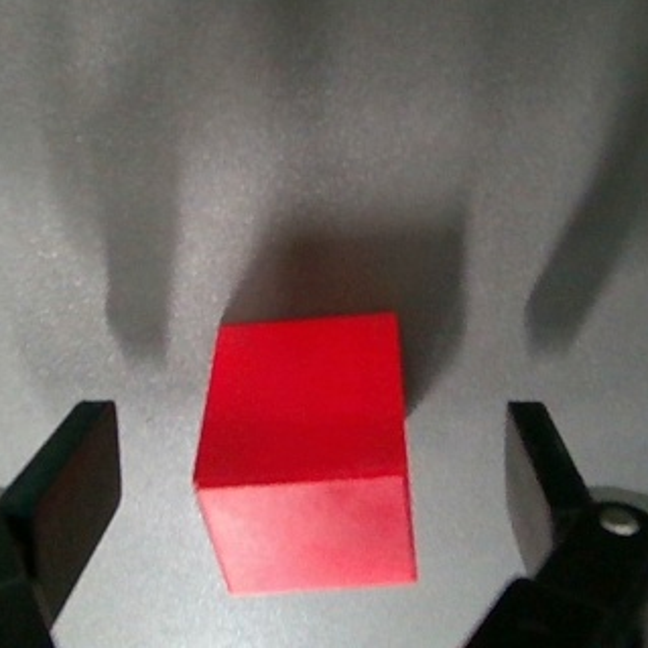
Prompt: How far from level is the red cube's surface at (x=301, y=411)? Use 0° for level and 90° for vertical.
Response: 88 deg

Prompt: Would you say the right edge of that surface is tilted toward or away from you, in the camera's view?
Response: toward me

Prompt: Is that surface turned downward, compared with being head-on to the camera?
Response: no

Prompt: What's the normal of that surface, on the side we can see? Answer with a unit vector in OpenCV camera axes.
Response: [-0.11, -0.72, -0.68]

